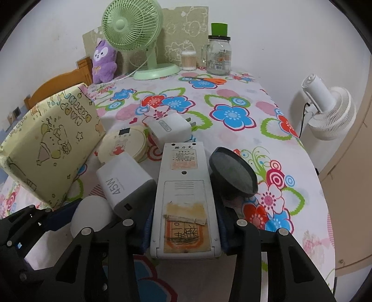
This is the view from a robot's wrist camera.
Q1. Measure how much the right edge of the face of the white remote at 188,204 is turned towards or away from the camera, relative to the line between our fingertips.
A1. 3 degrees towards.

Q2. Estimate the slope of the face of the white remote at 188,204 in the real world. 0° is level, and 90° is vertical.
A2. 10 degrees.

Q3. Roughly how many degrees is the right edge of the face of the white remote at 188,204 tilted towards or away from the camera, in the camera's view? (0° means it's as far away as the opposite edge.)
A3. 2 degrees towards.

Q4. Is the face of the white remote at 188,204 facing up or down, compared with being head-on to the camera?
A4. Up.

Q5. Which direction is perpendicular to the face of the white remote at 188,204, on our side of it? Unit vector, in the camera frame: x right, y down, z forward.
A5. (-0.04, -0.81, -0.59)

